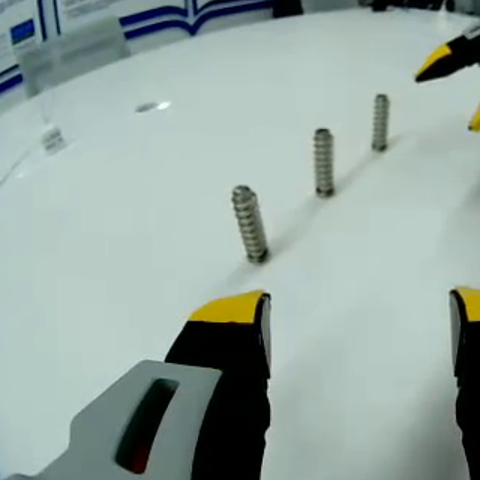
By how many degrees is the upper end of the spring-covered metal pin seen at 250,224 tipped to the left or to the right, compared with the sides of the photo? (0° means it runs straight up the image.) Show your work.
Ends: upper 241,185; lower 260,263
Result: Left by 14 degrees.
